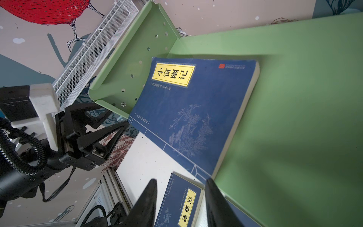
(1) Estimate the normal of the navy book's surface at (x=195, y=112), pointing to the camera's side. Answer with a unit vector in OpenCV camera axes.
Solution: (-0.58, -0.34, -0.74)
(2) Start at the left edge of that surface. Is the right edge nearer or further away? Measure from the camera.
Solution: nearer
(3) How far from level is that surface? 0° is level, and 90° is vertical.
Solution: 5°
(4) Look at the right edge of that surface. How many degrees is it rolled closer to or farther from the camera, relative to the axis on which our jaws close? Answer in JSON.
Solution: {"direction": "closer", "degrees": 36}
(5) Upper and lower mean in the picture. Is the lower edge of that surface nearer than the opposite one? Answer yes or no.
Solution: yes
